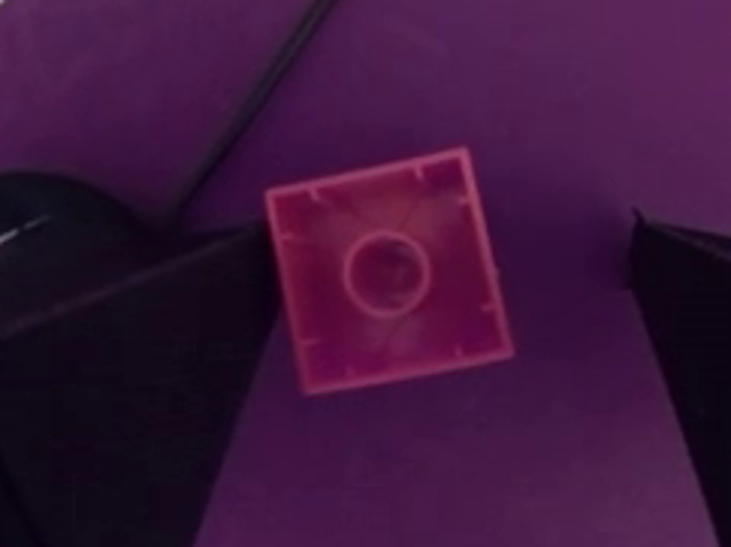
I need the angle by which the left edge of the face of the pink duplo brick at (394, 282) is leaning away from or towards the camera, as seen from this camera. 5° away from the camera.
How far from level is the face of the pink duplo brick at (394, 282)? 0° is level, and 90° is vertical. 4°.
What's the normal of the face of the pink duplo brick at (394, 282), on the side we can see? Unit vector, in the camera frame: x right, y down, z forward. (-0.13, 0.01, -0.99)
